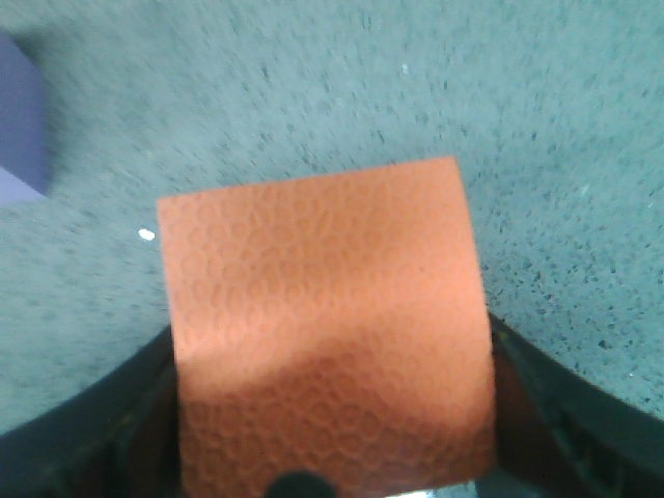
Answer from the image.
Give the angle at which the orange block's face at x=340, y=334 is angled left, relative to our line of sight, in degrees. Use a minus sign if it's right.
-7
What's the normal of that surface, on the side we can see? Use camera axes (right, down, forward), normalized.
x=0.10, y=-0.14, z=-0.98
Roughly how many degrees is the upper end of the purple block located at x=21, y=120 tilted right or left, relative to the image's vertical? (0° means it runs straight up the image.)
4 deg left.
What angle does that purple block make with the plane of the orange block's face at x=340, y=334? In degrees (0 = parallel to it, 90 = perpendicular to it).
0 deg.
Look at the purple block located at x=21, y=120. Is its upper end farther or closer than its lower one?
Farther.
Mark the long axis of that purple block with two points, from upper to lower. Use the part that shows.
x=15, y=33 and x=27, y=204
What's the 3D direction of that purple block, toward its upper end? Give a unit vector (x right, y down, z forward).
x=-0.17, y=-0.98, z=0.13
